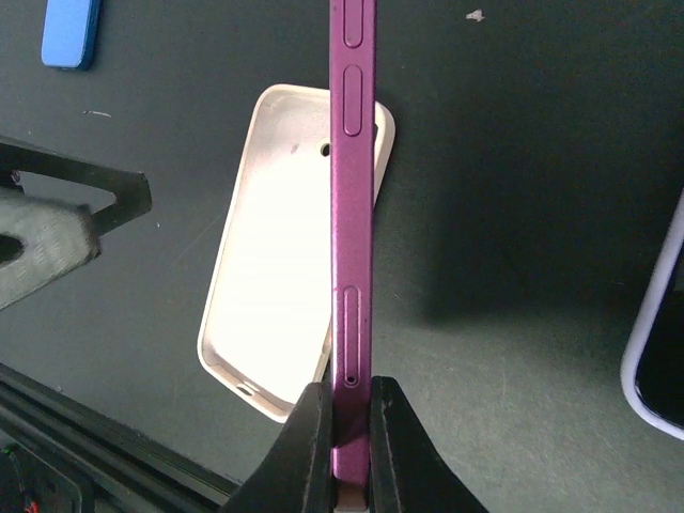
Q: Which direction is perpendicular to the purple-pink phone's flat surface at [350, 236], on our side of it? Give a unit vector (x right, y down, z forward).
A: [-0.02, 0.13, -0.99]
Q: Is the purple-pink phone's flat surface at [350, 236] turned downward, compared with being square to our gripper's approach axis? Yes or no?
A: no
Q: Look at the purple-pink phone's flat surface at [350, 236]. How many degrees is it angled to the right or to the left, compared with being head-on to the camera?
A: 0°
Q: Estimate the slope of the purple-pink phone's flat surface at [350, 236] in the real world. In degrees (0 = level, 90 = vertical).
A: 32°
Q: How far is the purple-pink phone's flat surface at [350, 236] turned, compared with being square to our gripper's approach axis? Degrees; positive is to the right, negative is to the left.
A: 0
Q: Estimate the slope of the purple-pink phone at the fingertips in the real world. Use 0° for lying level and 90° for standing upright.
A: 6°
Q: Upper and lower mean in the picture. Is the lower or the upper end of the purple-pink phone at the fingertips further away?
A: the lower end
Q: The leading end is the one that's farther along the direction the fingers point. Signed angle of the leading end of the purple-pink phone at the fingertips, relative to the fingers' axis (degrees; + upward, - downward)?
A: 71
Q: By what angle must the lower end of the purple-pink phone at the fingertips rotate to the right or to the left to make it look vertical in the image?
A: turn it to the right by 1°
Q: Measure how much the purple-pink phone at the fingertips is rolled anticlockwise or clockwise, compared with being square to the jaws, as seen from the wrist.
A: clockwise by 1°
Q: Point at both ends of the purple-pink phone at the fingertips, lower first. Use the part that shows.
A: [349, 508] and [354, 0]
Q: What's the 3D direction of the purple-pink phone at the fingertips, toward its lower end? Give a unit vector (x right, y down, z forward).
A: [-0.01, 0.99, 0.12]
